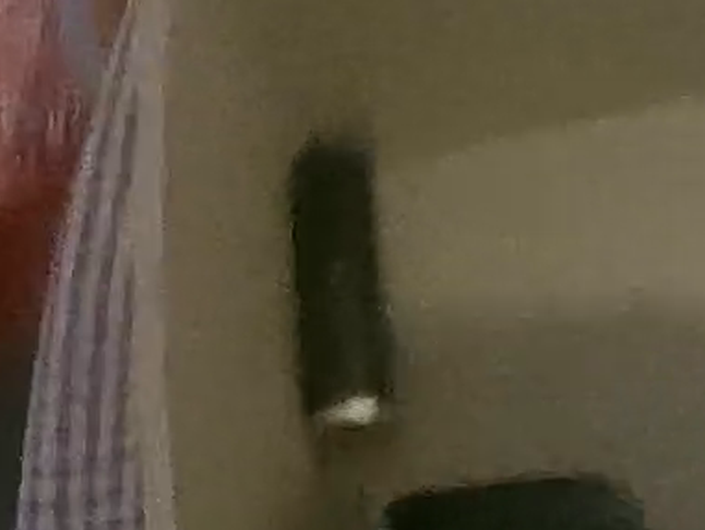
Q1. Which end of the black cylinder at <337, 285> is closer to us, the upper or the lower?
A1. lower

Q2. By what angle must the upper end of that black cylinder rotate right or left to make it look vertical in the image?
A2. turn it right by 5°

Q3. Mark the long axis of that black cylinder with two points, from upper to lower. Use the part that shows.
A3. <327, 136> and <352, 434>

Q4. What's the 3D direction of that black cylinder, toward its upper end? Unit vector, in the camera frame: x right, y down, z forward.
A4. [-0.07, -0.85, 0.52]

